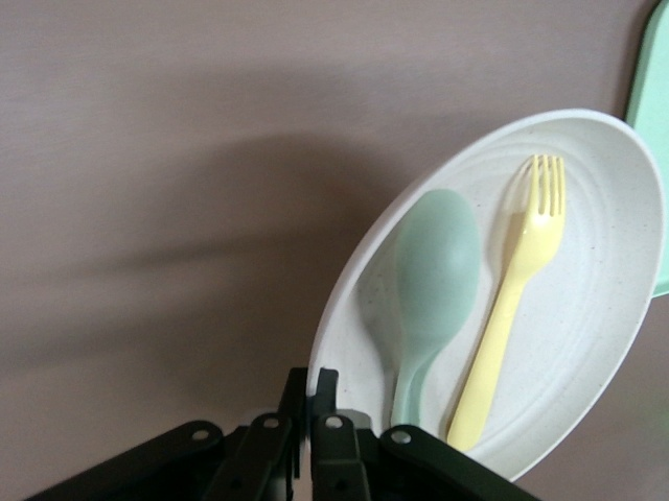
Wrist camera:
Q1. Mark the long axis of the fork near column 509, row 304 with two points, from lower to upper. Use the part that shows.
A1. column 454, row 447 and column 565, row 158

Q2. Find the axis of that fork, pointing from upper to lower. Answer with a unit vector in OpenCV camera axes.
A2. [-0.19, 0.93, 0.32]

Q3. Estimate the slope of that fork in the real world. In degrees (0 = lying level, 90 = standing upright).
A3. 5 degrees

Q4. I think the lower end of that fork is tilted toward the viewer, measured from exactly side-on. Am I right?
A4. no

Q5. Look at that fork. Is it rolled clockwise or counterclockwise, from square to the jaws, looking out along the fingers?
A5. CW

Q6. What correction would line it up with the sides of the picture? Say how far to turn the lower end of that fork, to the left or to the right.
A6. turn it 21 degrees right

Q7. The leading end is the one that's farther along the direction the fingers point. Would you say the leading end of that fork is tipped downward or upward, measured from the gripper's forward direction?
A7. down

